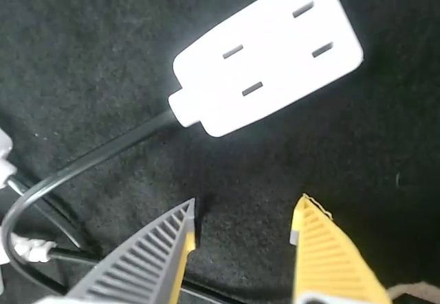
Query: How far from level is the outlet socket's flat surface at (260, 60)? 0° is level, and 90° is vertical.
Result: 3°.
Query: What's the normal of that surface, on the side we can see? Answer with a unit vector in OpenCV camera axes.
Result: (-0.11, 0.20, -0.97)
